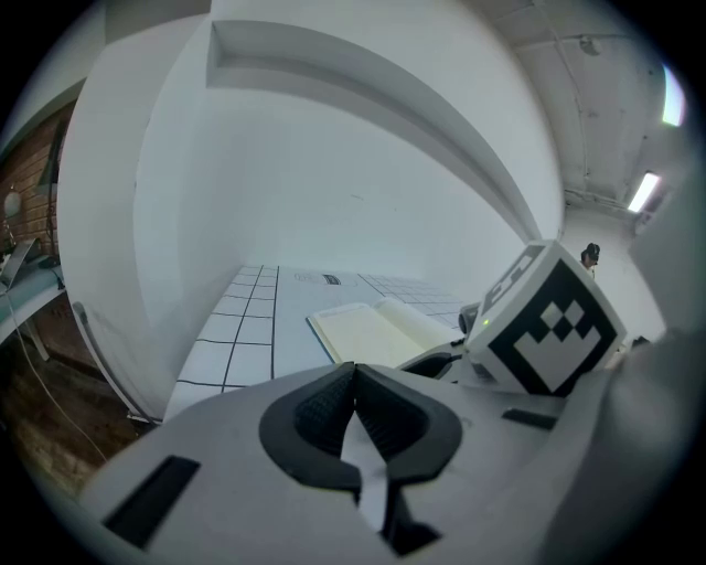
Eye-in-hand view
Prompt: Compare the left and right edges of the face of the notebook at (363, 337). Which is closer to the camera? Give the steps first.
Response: Normal (right, down, forward): (0.21, -0.92, -0.32)
Result: The left edge

